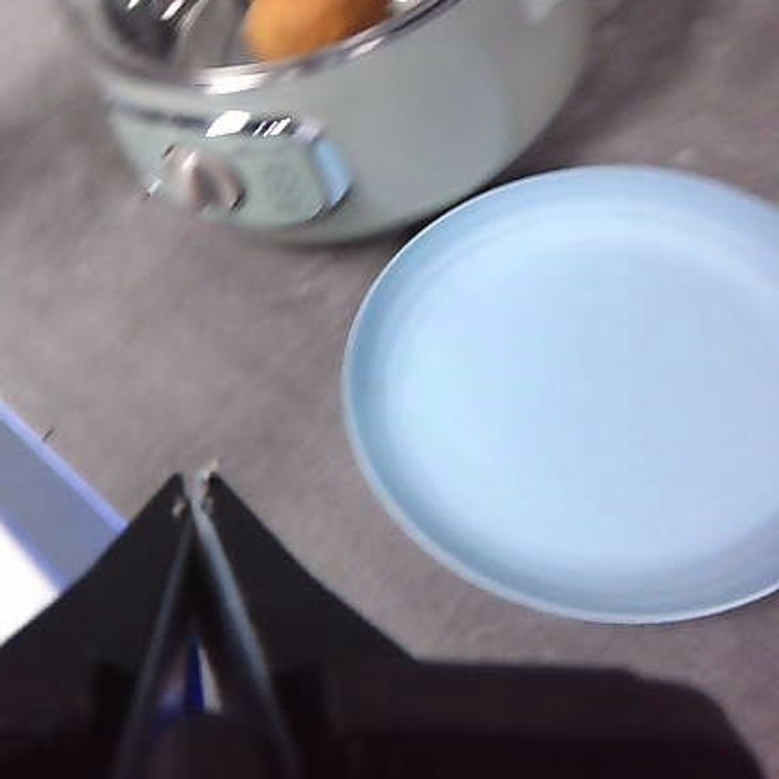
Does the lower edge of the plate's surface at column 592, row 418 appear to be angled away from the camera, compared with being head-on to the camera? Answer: Nope.
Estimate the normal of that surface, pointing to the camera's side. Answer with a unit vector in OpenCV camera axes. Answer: (-0.18, -0.38, -0.91)
